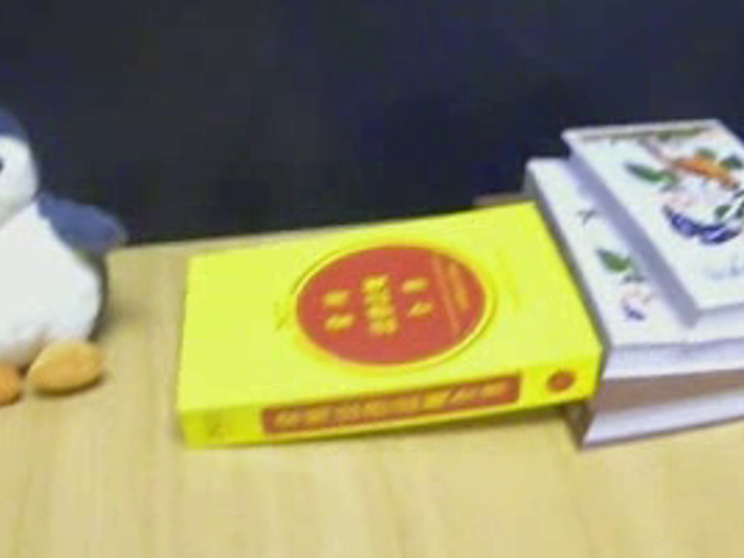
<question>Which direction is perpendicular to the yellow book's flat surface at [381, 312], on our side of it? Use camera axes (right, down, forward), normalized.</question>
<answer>x=-0.08, y=-0.78, z=-0.62</answer>
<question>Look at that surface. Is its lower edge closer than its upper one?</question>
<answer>Yes</answer>
